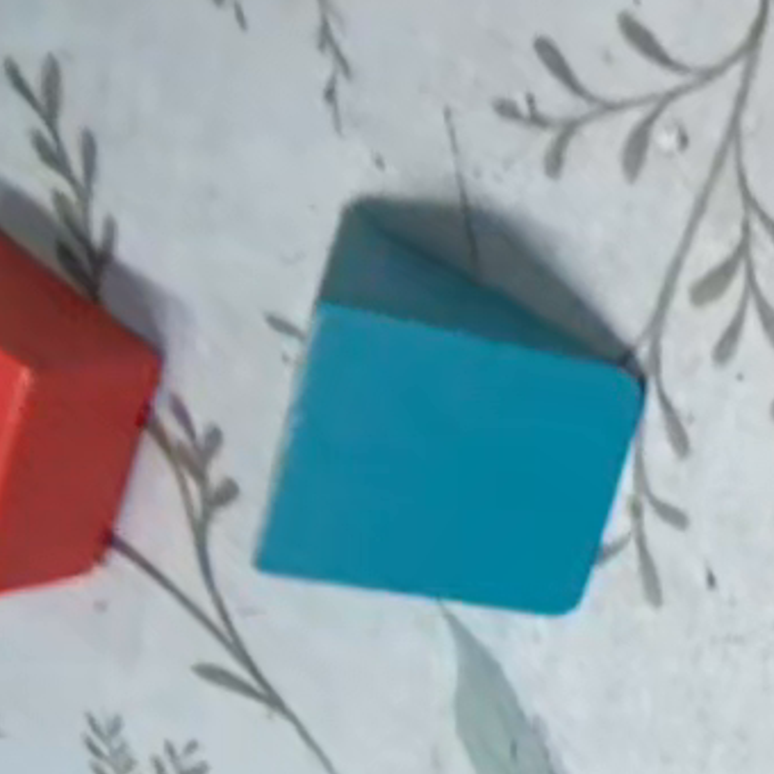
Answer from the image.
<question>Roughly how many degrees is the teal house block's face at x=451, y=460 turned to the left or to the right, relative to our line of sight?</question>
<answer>Left by 2°.</answer>
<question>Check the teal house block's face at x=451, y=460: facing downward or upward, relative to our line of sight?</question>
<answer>Down.</answer>
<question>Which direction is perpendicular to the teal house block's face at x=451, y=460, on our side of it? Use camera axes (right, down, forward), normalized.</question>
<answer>[-0.07, 0.39, -0.92]</answer>
